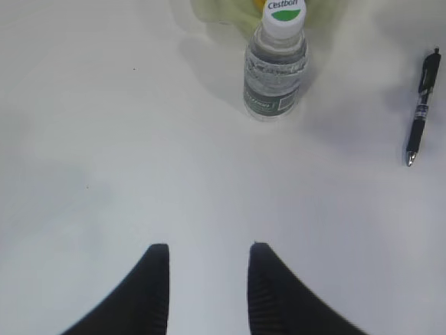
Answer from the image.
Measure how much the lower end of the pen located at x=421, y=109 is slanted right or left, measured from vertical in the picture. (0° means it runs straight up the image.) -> 12° left.
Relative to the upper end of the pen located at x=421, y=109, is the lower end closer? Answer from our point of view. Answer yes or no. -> Yes.
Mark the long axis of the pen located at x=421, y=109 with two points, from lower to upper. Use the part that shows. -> x=409, y=166 and x=433, y=48
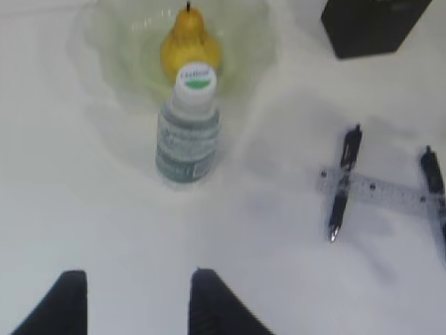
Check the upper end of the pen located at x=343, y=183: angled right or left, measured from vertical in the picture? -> Right.
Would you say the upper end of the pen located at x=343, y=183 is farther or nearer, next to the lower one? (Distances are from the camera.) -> Farther.
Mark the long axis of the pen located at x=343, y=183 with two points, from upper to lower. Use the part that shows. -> x=356, y=124 and x=331, y=241
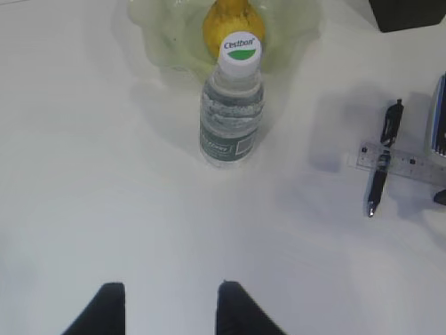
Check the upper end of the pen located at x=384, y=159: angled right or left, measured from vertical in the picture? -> Right.
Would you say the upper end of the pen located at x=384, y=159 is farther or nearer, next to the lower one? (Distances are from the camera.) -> Farther.
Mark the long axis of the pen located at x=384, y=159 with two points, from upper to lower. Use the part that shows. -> x=398, y=99 and x=370, y=217
